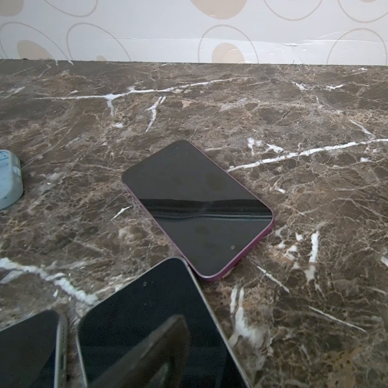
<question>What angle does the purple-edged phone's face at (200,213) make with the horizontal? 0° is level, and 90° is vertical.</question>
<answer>1°</answer>
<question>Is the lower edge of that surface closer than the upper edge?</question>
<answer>Yes</answer>
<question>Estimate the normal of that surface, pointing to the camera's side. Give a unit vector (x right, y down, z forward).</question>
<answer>(-0.33, -0.62, -0.71)</answer>
